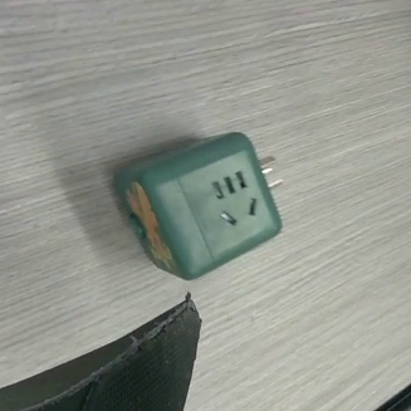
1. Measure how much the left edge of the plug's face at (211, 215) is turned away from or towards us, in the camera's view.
towards by 22°
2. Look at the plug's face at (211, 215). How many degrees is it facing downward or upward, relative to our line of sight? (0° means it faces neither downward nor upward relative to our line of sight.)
down by 2°
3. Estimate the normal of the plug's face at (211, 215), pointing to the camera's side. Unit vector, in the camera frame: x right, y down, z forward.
[0.36, 0.01, -0.93]
